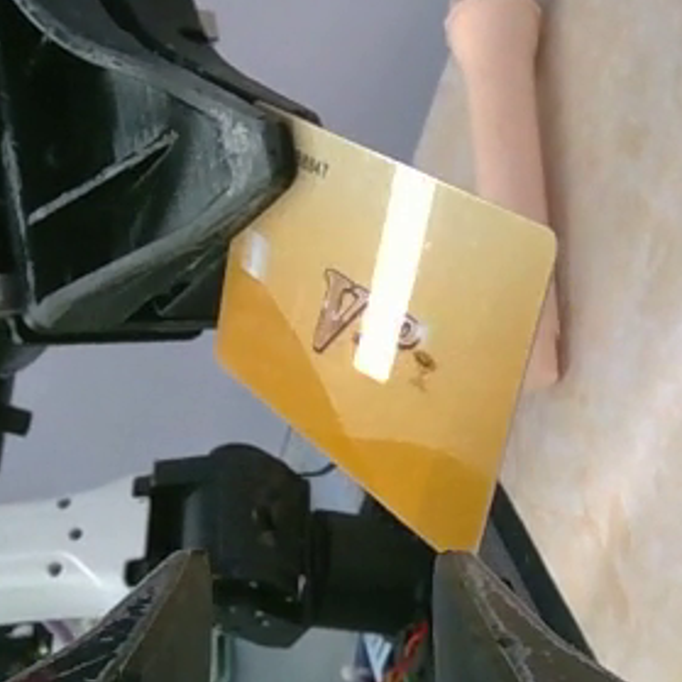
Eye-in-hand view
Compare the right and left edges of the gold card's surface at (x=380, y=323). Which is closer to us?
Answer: Right.
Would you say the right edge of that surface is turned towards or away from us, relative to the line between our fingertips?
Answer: Towards.
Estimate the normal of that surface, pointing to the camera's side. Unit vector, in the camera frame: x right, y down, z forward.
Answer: x=-0.81, y=-0.01, z=-0.58
